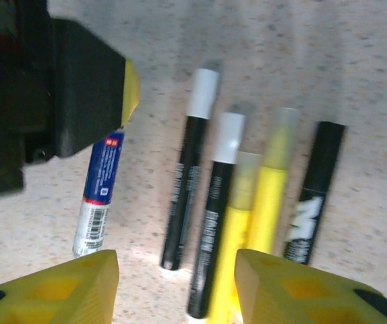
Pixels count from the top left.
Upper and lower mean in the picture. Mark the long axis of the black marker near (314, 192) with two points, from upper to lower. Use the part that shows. (333, 122) and (295, 261)
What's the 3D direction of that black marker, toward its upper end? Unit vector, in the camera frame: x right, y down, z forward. (0.22, -0.97, -0.06)
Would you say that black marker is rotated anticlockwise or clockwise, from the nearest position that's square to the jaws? clockwise
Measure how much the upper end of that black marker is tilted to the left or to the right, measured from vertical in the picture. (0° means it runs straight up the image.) 15 degrees right
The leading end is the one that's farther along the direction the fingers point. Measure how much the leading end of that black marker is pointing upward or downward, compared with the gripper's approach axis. 69 degrees up
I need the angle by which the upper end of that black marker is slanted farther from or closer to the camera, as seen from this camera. 4 degrees closer
